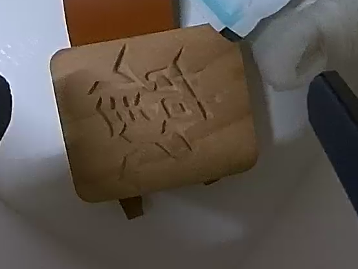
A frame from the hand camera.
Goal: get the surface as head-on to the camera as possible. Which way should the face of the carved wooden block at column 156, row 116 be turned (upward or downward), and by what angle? Turn it 9° upward.
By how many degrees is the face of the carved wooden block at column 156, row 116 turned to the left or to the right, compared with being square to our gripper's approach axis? 5° to the right.
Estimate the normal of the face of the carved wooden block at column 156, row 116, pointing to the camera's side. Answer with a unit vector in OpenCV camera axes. (0.15, 0.19, -0.97)
